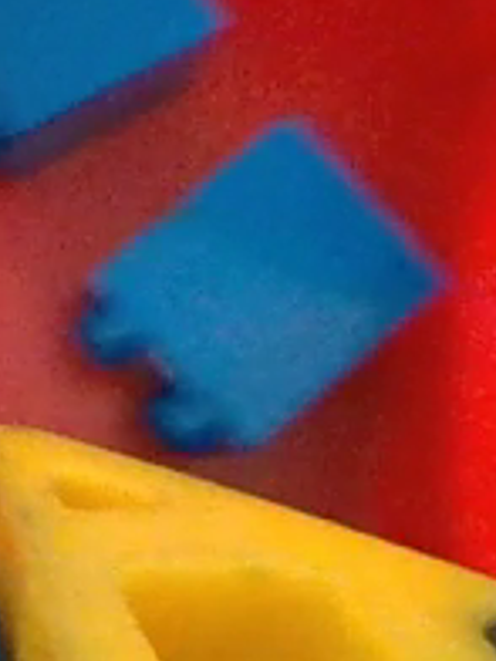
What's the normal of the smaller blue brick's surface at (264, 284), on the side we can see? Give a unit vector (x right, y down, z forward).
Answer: (0.23, -0.12, -0.97)
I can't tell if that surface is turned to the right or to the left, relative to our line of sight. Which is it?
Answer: To the right.
